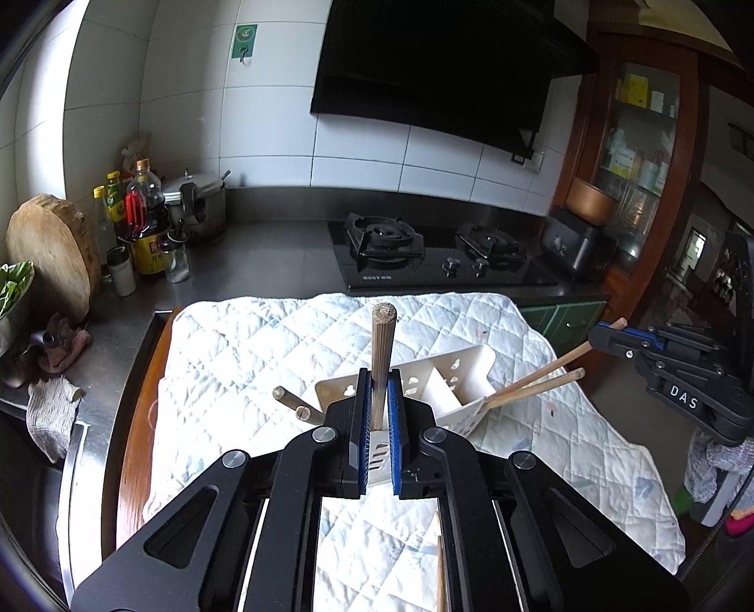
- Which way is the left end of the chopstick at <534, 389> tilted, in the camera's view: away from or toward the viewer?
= away from the viewer
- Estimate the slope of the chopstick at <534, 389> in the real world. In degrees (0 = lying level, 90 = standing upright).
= 62°
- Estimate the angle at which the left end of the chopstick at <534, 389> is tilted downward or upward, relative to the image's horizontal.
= downward by 18°
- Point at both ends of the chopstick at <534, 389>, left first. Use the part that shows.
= <482, 405> and <584, 371>
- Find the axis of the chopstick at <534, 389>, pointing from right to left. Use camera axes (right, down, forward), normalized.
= x=-0.28, y=0.43, z=0.86
